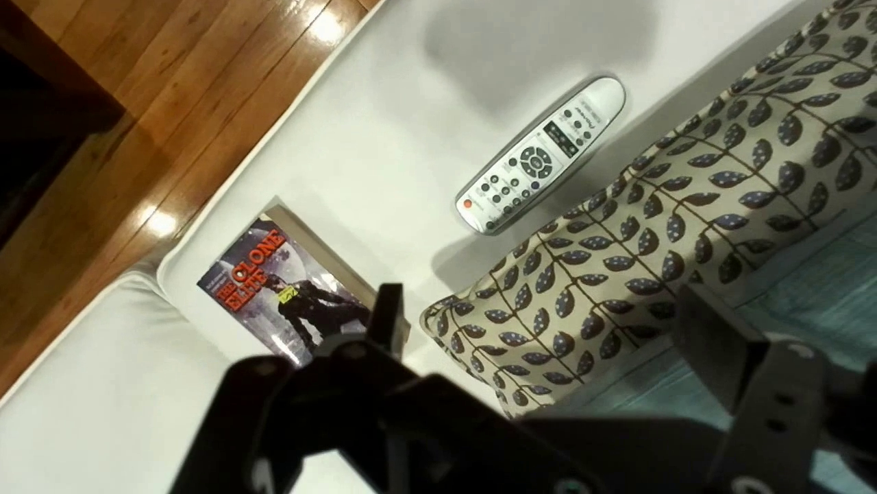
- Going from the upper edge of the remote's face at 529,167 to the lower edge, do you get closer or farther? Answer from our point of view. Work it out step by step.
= Normal (right, down, forward): (-0.11, 0.30, -0.95)
Result: Farther.
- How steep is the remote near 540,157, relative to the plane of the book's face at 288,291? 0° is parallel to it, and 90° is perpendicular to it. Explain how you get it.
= Ends: left 470,226; right 618,81
Axis, right to left (right, down, forward): (-0.68, 0.67, 0.29)
Other normal: (-0.06, 0.34, -0.94)
Result: 0°.
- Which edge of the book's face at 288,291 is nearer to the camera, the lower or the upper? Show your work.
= Normal (right, down, forward): (-0.06, 0.34, -0.94)
Result: Upper.
